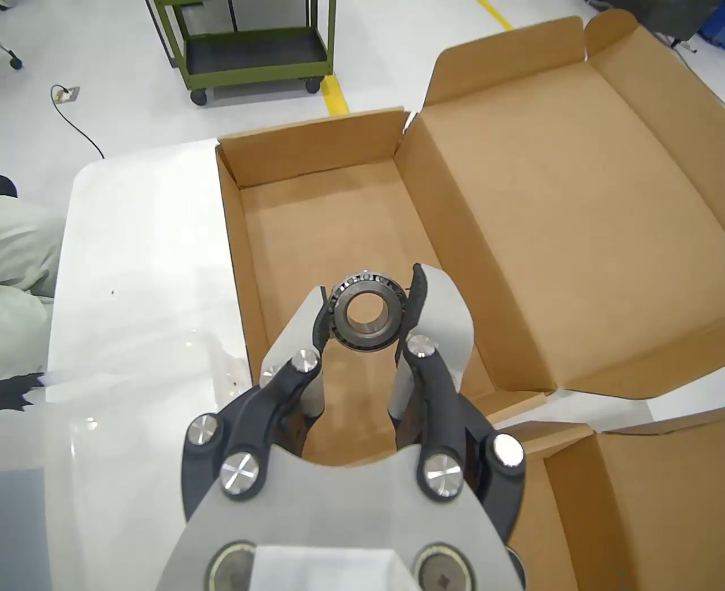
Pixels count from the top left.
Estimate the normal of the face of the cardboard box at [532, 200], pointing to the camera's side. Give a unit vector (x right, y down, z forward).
x=-0.20, y=-0.25, z=-0.95
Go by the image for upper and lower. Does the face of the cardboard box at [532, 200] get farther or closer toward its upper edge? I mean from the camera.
Farther
